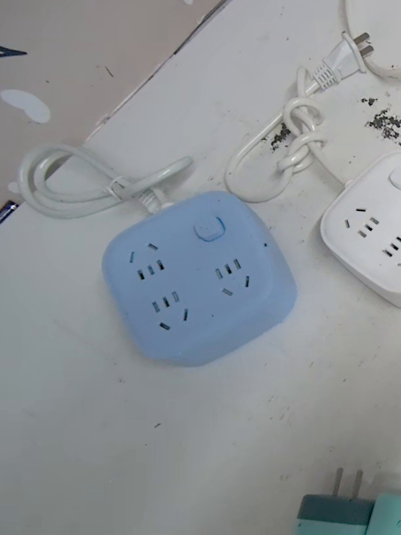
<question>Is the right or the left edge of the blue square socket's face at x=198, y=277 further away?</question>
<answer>left</answer>
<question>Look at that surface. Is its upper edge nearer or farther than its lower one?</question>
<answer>farther</answer>
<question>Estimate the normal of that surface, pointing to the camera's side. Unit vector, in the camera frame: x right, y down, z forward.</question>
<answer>x=-0.53, y=-0.36, z=-0.77</answer>
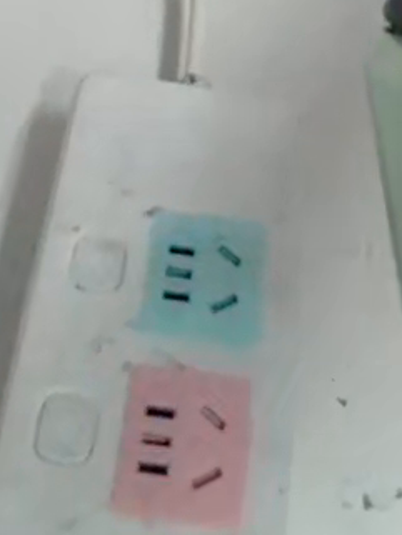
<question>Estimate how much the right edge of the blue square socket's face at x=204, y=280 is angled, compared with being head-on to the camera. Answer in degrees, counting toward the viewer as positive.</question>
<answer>-5</answer>
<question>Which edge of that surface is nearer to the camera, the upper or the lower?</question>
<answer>lower</answer>
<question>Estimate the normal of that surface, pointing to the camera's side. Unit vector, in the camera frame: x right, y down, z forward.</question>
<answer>x=0.08, y=-0.43, z=-0.90</answer>
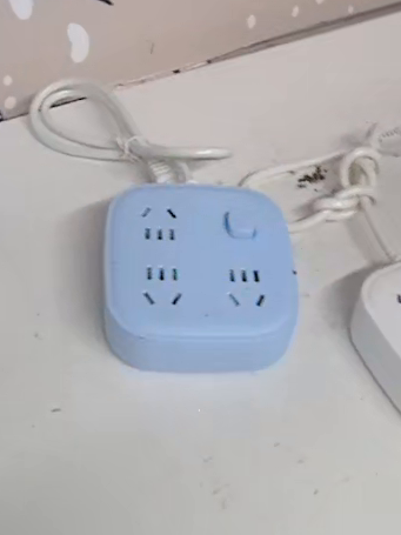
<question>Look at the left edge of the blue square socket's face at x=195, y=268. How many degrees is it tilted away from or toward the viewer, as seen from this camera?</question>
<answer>9 degrees toward</answer>
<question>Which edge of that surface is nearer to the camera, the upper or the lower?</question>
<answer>lower</answer>
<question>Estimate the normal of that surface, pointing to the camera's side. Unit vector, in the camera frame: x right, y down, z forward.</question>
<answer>x=0.13, y=-0.63, z=-0.77</answer>
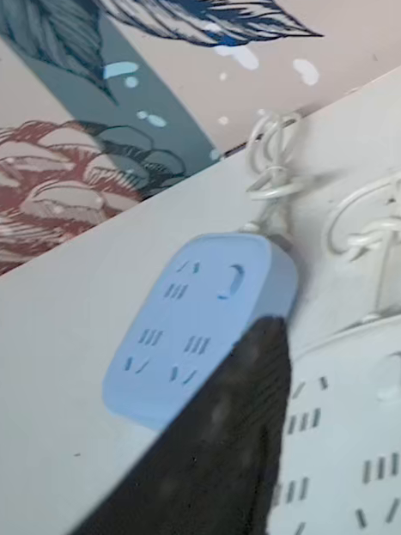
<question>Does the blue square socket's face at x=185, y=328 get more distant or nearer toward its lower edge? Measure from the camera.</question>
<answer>nearer</answer>
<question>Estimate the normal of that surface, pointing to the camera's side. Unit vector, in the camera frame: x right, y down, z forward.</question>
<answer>x=-0.68, y=-0.48, z=-0.55</answer>
